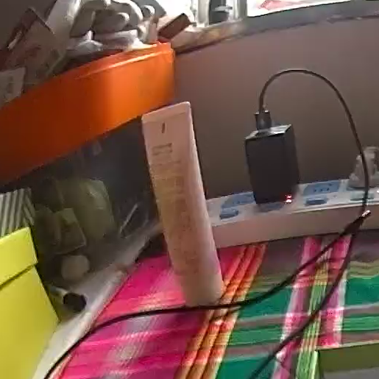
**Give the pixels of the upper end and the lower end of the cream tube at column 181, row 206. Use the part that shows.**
column 162, row 107 and column 209, row 305

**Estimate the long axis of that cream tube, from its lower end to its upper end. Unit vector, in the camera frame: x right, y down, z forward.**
(-0.27, -0.95, -0.15)

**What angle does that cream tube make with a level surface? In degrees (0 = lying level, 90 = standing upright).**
84 deg

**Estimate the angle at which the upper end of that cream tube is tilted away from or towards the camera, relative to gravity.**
away by 6 deg

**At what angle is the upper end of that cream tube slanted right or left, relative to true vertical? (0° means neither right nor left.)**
right by 1 deg

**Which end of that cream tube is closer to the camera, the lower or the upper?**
upper

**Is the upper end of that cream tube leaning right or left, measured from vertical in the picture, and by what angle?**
left by 13 deg

